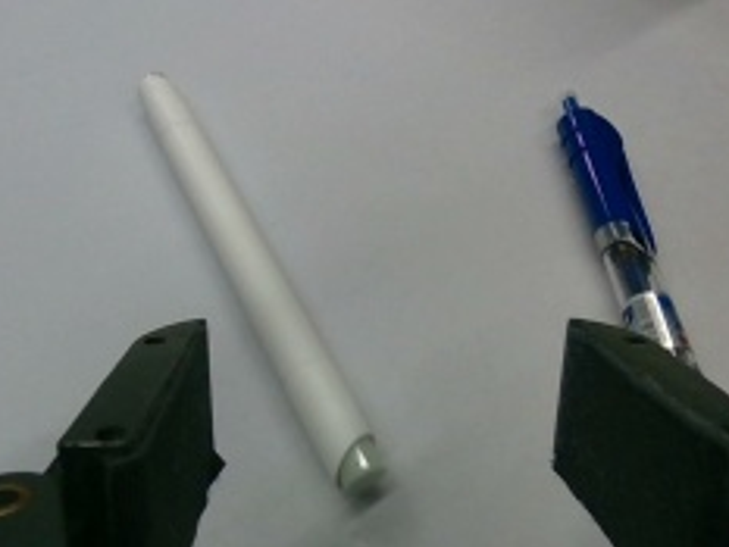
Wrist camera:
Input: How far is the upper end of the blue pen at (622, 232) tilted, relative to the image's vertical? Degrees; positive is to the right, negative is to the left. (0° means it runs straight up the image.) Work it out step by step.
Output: Ends: upper (574, 95); lower (670, 371)
Result: -19
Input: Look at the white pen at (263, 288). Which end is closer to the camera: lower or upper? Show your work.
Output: Ends: upper (149, 76); lower (370, 487)
Axis, lower to upper (right, down, forward): (-0.46, -0.70, 0.55)
Result: Lower.
